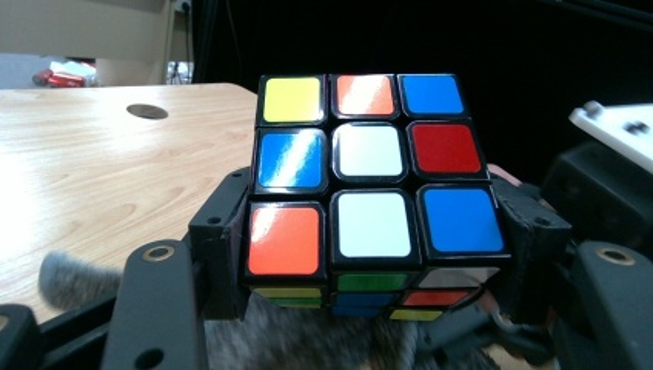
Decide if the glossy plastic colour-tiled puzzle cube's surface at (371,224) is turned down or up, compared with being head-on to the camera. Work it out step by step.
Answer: Normal (right, down, forward): x=-0.04, y=-0.45, z=-0.89
Result: Up.
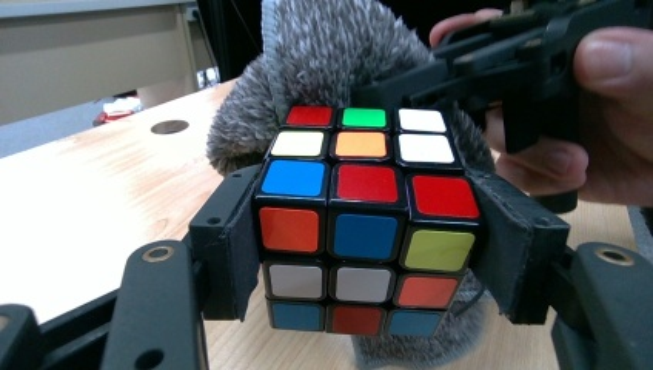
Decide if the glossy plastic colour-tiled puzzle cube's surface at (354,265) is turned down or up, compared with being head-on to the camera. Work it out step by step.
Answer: Normal (right, down, forward): x=-0.09, y=0.52, z=-0.85
Result: Down.
